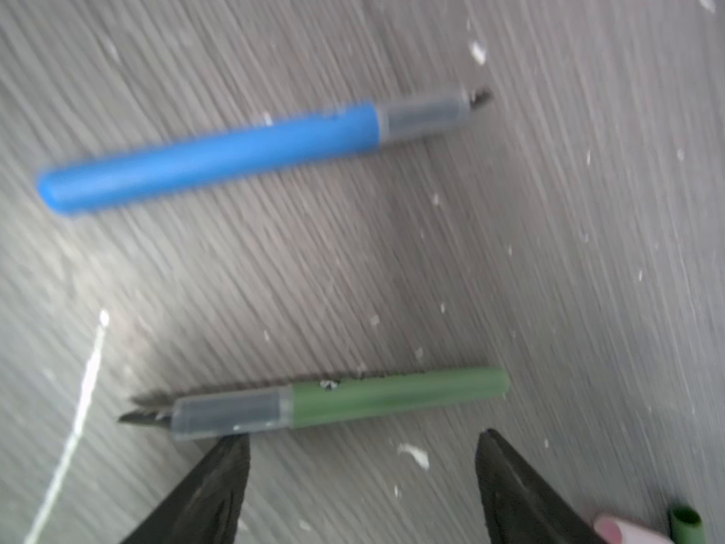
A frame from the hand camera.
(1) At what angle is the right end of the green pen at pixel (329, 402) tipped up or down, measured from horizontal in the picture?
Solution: Up by 7 degrees.
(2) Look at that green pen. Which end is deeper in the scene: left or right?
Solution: Right.
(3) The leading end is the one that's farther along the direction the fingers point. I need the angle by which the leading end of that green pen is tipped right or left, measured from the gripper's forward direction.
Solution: Right by 75 degrees.
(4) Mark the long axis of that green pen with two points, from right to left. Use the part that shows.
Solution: (510, 380) and (117, 428)
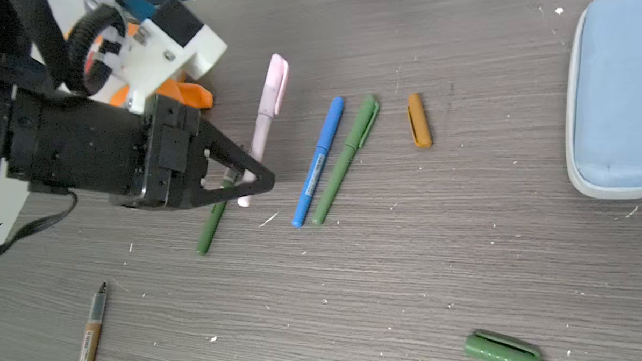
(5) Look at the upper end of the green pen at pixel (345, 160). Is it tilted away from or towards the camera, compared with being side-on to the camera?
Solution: Away.
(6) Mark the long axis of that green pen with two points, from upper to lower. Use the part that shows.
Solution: (375, 97) and (314, 223)
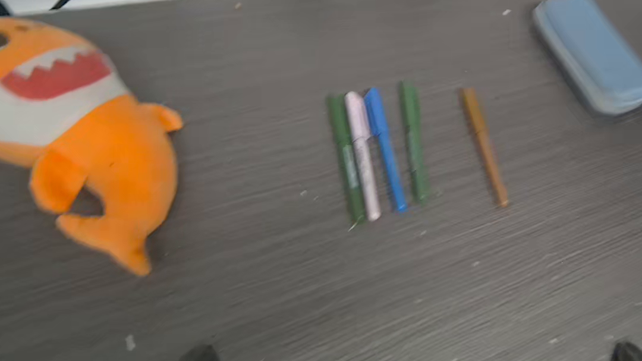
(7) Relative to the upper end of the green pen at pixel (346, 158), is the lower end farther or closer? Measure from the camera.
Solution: Closer.
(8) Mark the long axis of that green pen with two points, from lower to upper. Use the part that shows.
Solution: (359, 222) and (333, 93)
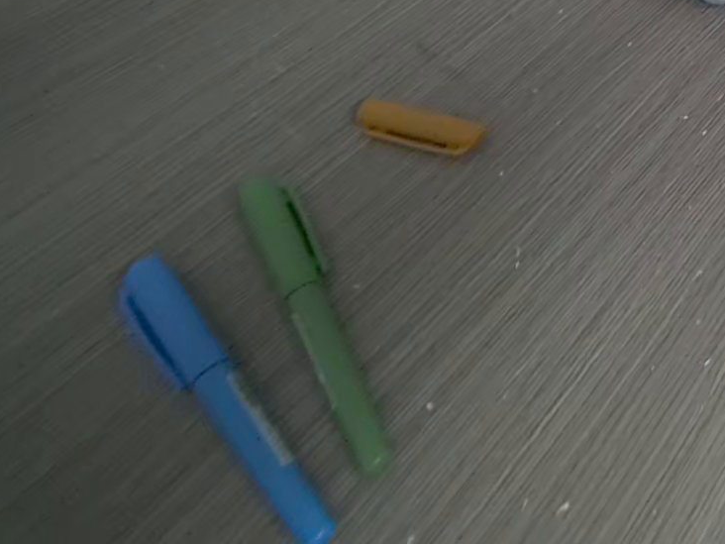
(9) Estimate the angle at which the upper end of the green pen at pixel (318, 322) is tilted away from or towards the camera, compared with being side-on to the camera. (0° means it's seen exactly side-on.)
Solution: Away by 23 degrees.
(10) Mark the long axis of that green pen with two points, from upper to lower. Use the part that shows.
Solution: (258, 176) and (379, 473)
